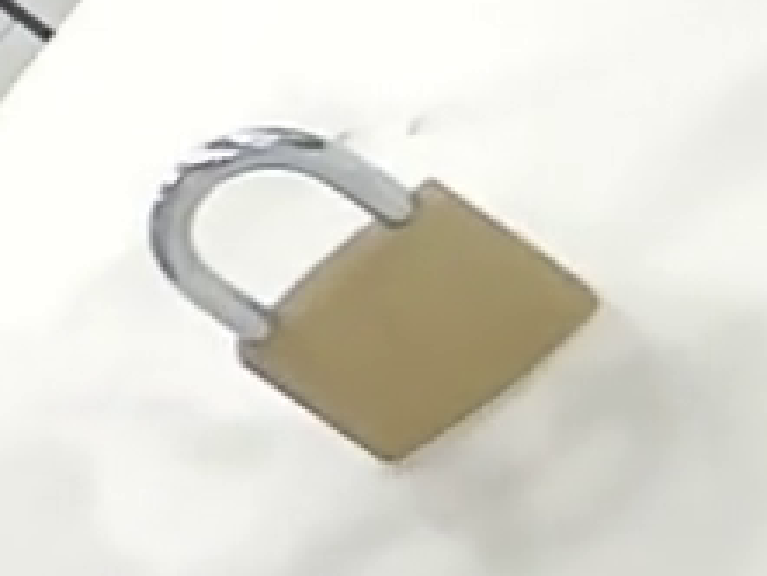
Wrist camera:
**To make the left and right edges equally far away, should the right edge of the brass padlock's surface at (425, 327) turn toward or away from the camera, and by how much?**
turn it toward the camera by 7 deg

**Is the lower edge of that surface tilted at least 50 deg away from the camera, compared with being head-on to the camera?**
no

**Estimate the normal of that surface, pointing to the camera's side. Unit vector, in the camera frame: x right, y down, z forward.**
[0.09, 0.42, -0.90]

